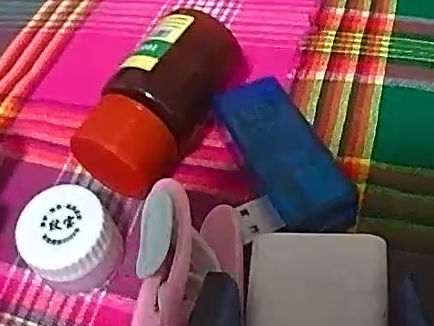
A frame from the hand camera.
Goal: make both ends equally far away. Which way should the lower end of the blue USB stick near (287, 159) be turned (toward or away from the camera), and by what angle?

Turn it away from the camera by 34°.

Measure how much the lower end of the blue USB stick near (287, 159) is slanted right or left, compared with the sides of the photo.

Right by 32°.

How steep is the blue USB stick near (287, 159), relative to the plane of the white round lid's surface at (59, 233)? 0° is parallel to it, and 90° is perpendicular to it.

1°.

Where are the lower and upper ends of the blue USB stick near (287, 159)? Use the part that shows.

(336, 237) and (239, 81)

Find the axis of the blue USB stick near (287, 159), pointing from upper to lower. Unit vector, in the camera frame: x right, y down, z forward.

[0.37, 0.72, -0.59]

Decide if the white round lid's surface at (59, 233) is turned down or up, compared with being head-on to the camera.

Up.

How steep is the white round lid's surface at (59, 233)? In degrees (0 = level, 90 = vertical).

5°.

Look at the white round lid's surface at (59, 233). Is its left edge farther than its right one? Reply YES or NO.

YES

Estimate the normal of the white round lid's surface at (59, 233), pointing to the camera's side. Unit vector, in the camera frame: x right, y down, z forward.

[-0.17, -0.54, -0.82]

